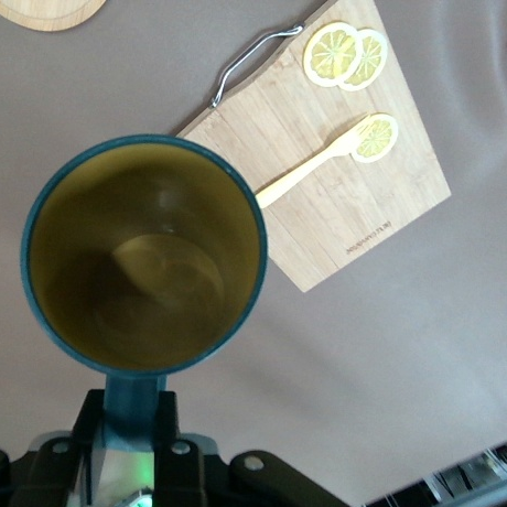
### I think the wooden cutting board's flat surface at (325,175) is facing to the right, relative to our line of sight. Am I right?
yes

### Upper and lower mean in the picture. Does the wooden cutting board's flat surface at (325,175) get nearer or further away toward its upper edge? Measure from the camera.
nearer

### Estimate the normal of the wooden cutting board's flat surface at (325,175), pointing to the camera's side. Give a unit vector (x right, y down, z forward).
[0.34, 0.60, -0.72]

